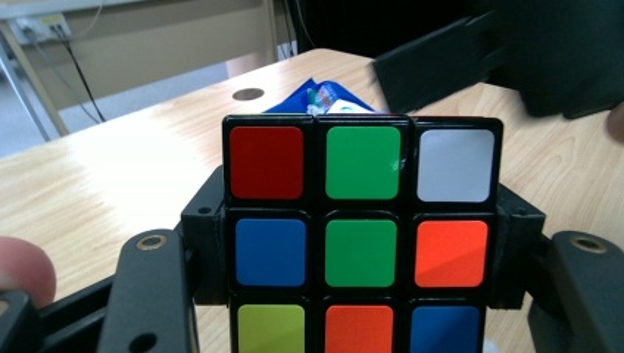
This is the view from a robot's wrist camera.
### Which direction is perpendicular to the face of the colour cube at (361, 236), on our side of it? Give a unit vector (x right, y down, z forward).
x=-0.04, y=0.13, z=-0.99

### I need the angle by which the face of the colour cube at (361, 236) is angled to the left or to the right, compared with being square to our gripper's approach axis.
2 degrees left

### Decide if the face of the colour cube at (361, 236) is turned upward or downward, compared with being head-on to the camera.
down

